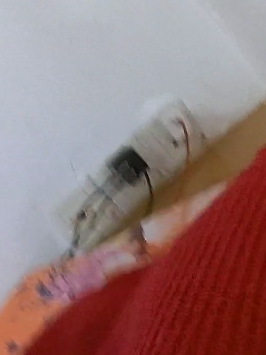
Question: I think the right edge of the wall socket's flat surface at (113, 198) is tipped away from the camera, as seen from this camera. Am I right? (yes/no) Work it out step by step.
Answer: Normal (right, down, forward): [0.18, 0.06, -0.98]
Result: Yes.

